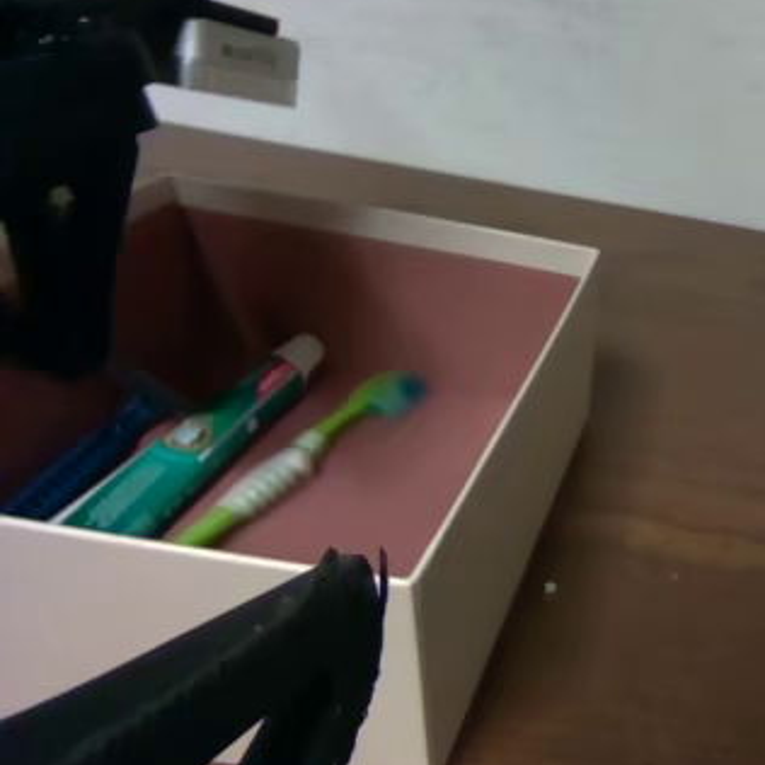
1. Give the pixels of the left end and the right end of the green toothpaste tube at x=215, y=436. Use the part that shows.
x=90, y=542 and x=321, y=345
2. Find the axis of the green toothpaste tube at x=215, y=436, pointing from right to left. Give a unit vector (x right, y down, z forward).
(-0.50, 0.57, -0.65)
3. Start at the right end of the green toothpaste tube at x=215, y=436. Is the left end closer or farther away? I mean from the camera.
closer
